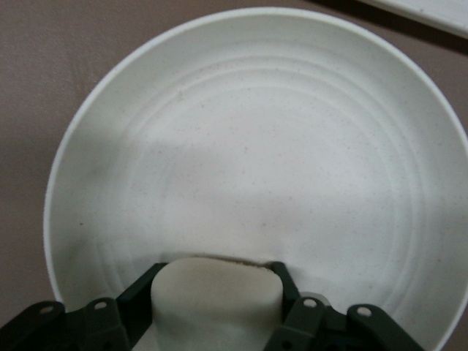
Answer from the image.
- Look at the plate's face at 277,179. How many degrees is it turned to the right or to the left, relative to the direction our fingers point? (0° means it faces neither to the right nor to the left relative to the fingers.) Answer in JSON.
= {"direction": "right", "degrees": 3}
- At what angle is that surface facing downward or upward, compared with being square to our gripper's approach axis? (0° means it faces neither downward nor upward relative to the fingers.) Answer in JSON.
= {"direction": "down", "degrees": 2}
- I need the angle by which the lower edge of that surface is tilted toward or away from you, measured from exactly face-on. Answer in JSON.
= {"direction": "away", "degrees": 7}
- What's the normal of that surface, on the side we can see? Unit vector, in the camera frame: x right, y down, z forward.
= (0.04, 0.11, -0.99)
